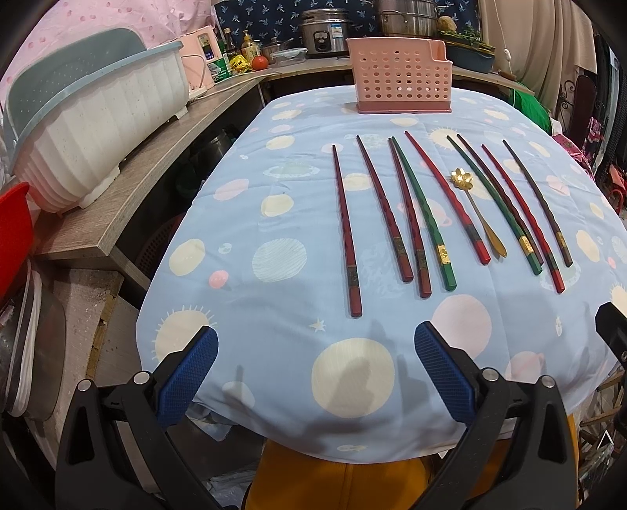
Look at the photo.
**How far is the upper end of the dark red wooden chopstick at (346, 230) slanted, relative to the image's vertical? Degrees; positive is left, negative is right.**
8

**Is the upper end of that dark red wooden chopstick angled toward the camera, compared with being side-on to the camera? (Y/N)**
N

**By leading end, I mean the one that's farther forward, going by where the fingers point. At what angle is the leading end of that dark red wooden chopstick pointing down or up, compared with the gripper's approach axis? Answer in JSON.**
{"direction": "up", "degrees": 37}

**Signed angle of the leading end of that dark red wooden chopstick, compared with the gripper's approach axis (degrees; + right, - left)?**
0

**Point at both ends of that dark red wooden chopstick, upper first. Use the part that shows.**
(333, 145) and (356, 317)

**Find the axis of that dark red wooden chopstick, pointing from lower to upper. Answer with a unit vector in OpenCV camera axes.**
[-0.01, -0.79, 0.62]

